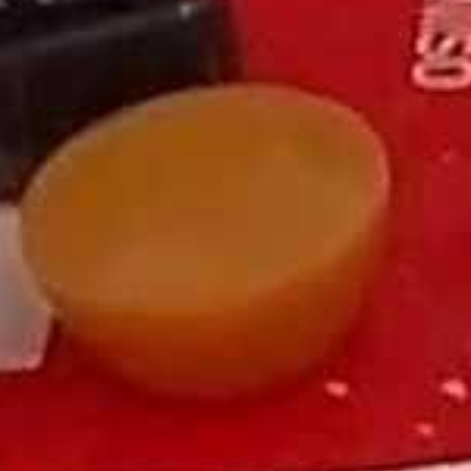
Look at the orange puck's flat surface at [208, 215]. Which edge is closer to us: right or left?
right
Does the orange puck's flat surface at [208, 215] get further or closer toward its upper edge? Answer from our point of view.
further
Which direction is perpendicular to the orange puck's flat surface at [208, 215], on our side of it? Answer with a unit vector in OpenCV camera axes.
x=-0.17, y=-0.76, z=-0.63
